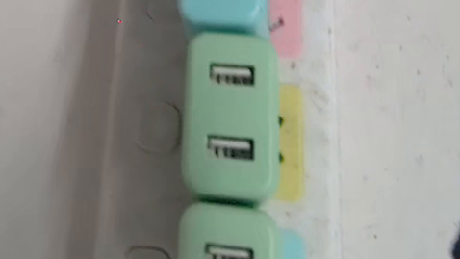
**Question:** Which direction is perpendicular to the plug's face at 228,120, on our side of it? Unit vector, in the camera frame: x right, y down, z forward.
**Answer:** [-0.01, -0.08, -1.00]

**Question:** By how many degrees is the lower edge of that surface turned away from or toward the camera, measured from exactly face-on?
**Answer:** Toward the camera by 5°

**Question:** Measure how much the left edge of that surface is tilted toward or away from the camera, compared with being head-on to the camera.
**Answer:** Away from the camera by 1°

